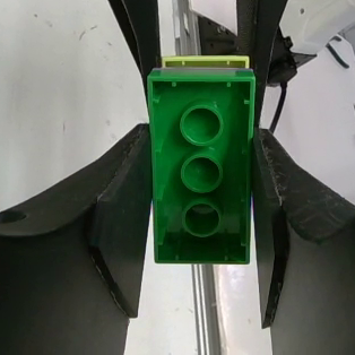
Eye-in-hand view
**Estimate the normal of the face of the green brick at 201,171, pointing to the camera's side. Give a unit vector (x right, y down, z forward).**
[-0.10, 0.42, -0.90]

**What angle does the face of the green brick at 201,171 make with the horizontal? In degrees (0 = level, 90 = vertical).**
63°

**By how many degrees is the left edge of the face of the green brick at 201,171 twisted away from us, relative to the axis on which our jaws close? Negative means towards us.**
0

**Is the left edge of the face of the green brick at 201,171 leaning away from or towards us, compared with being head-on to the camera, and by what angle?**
away from us by 3°

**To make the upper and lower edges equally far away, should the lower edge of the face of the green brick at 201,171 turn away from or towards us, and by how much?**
turn it towards us by 24°

